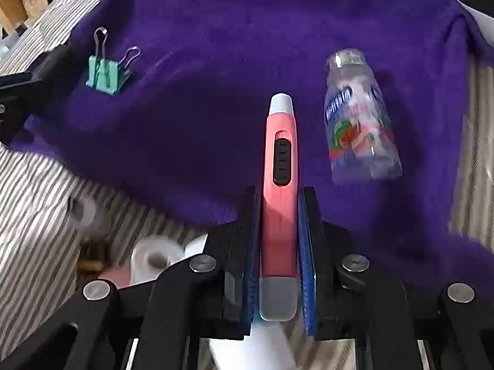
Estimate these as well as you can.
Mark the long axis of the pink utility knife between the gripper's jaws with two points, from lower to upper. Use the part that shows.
column 278, row 320 and column 281, row 93
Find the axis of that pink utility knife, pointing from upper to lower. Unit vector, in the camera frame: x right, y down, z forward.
[-0.05, 0.93, -0.37]
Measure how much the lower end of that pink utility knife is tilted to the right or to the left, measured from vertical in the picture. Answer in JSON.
{"direction": "left", "degrees": 1}
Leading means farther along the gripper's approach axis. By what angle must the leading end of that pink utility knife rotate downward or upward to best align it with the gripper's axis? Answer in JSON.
{"turn": "down", "degrees": 41}
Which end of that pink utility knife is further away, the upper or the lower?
Upper.
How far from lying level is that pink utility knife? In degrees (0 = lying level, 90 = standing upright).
2°.
